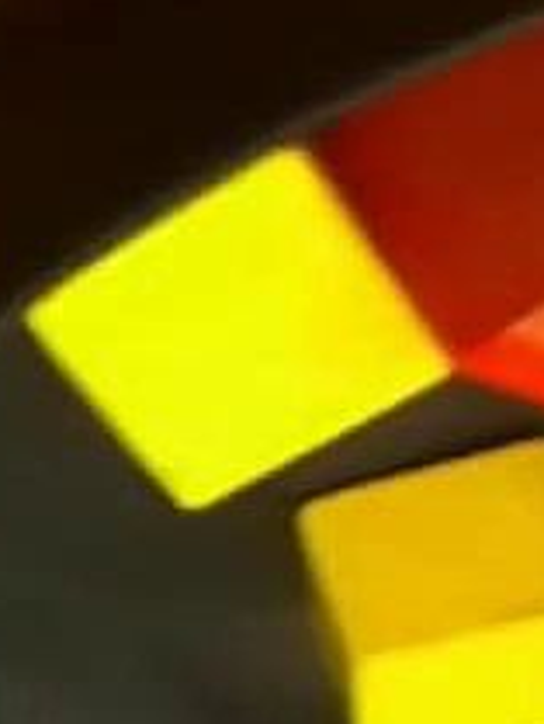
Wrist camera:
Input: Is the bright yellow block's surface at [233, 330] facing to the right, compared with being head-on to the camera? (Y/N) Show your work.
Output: Normal (right, down, forward): (0.23, 0.65, -0.73)
Result: Y
